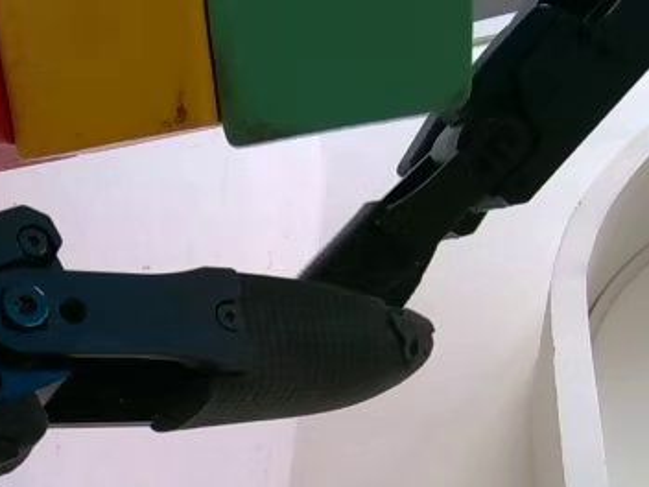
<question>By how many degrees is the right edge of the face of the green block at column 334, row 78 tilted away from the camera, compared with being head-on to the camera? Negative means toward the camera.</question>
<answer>14</answer>
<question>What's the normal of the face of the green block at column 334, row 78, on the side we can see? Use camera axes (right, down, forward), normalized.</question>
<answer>x=0.23, y=0.14, z=-0.96</answer>
